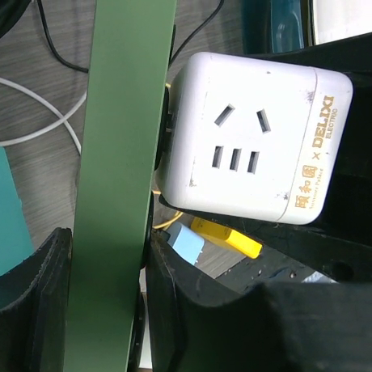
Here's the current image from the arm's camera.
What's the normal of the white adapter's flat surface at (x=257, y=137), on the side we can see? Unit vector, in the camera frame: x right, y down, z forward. (0.22, 0.15, -0.96)
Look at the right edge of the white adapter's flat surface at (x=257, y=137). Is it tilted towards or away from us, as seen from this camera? away from us
